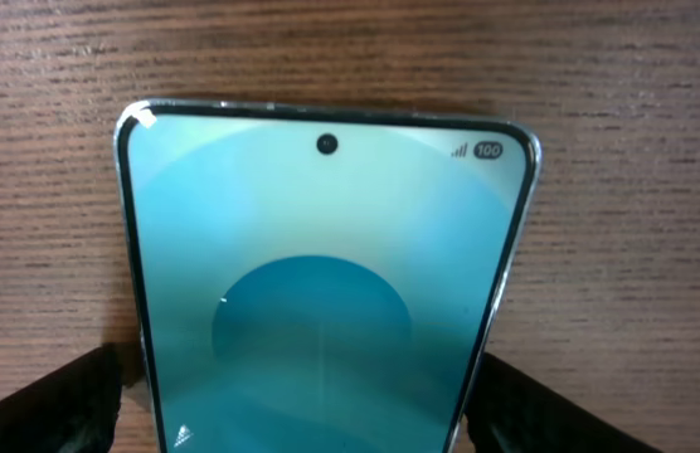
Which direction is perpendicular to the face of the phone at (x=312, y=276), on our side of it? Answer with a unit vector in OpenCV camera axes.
[0.11, 0.39, -0.91]
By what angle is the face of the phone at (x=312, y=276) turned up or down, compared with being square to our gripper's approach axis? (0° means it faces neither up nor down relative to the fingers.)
3 degrees up.
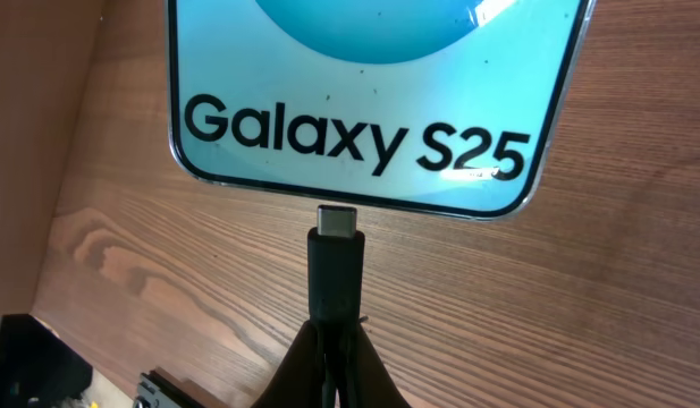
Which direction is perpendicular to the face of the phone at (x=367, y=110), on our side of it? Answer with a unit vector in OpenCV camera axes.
[-0.10, 0.28, -0.95]
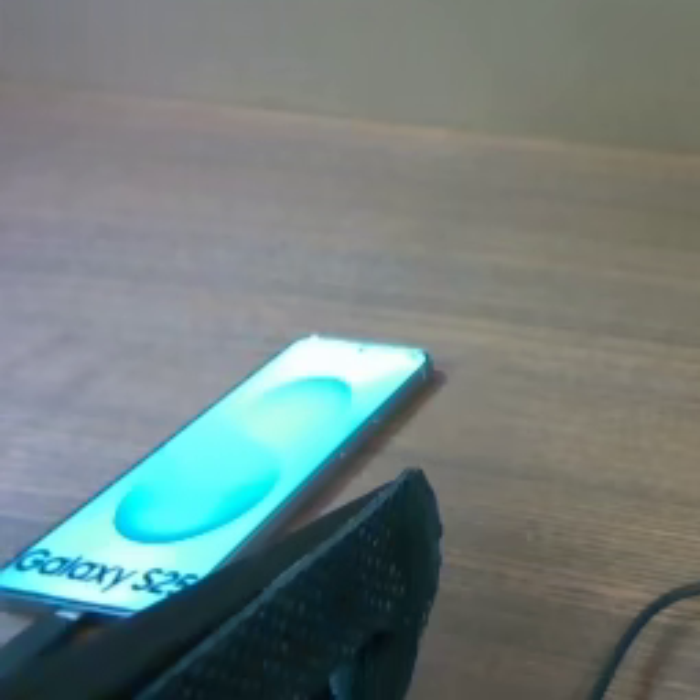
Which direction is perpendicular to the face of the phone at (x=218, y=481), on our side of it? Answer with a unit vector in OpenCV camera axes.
[-0.21, -0.83, -0.52]
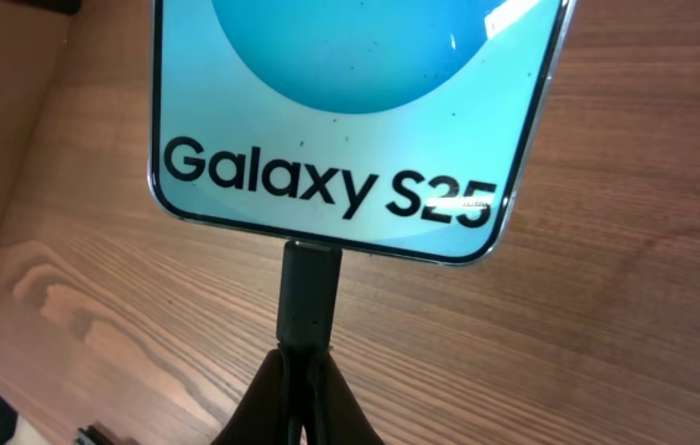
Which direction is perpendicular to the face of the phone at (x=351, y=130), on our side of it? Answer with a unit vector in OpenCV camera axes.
[-0.11, 0.20, -0.97]
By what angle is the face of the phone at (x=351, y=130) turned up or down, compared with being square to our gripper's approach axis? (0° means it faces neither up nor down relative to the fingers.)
13 degrees up.
